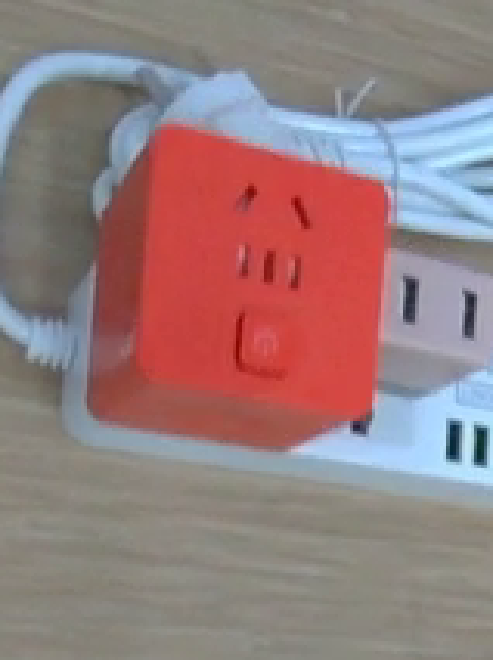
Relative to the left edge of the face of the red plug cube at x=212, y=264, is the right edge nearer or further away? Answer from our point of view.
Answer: further away
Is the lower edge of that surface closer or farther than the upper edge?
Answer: closer
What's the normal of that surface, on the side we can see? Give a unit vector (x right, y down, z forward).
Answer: [0.30, -0.24, -0.93]
